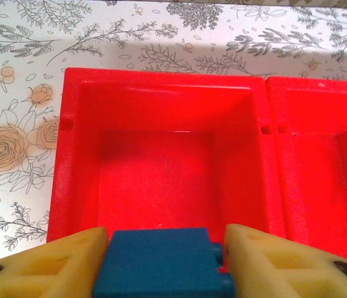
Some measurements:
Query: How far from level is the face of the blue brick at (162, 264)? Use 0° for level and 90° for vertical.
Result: 55 degrees
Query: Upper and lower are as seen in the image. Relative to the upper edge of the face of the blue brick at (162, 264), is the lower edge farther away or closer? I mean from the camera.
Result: closer
